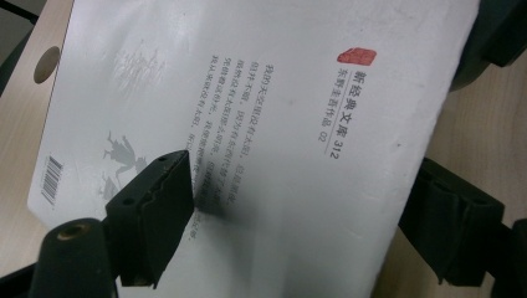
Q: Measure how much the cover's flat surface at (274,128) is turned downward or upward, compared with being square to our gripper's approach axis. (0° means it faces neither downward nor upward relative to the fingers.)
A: up by 24 degrees
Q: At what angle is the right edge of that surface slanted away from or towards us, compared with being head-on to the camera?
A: towards by 28 degrees
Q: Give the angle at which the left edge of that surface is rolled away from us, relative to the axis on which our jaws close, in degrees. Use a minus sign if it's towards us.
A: 29
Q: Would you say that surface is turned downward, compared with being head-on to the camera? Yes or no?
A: no
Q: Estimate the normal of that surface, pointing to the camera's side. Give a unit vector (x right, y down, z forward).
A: x=-0.49, y=-0.10, z=-0.87
